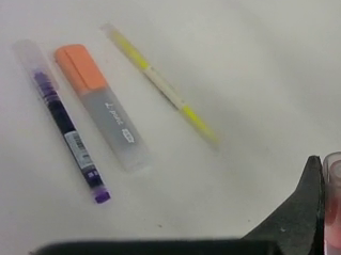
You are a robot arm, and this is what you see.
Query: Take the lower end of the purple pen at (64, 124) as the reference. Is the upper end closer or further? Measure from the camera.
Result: further
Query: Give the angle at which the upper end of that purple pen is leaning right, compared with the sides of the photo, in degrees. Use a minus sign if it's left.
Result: -27
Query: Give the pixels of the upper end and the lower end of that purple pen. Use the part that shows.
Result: (21, 40) and (104, 201)
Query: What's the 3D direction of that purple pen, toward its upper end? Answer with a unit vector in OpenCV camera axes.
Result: (-0.44, -0.84, 0.31)
